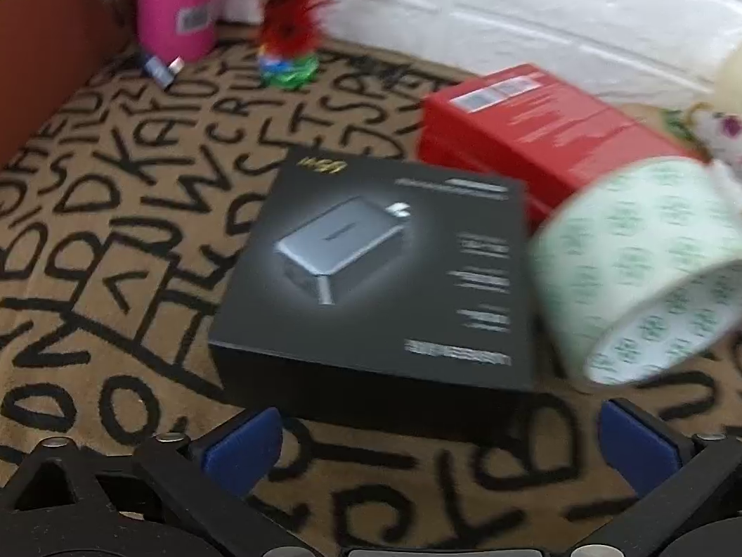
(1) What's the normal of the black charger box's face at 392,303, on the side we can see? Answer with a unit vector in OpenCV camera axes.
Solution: [0.04, -0.62, -0.78]
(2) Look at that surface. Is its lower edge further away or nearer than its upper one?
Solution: nearer
